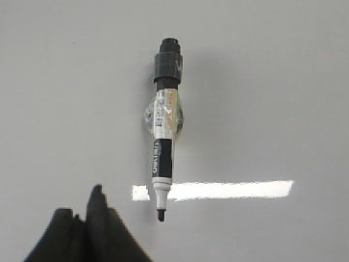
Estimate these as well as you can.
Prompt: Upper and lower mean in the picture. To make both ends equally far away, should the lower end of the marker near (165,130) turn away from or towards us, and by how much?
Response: Turn it away from us by 10°

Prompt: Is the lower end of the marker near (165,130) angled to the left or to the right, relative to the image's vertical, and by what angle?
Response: Left by 3°

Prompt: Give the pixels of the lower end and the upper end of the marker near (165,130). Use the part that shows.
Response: (161,221) and (169,38)

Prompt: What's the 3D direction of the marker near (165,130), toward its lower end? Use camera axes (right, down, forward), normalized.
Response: [-0.04, 0.99, -0.16]

